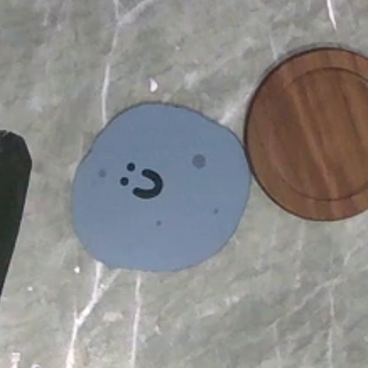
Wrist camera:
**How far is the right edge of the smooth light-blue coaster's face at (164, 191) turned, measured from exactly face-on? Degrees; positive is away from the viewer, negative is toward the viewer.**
9

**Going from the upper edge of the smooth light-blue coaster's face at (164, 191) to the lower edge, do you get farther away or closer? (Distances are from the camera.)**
Farther away

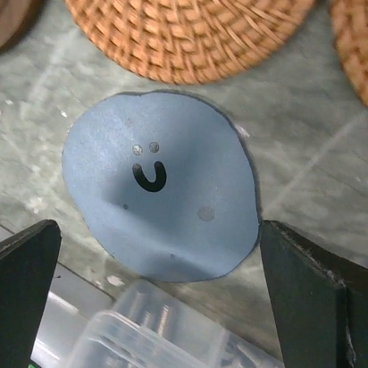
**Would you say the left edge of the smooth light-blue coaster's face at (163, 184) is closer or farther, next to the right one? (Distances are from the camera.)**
Farther

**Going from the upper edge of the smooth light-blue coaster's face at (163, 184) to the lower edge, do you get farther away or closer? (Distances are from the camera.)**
Farther away

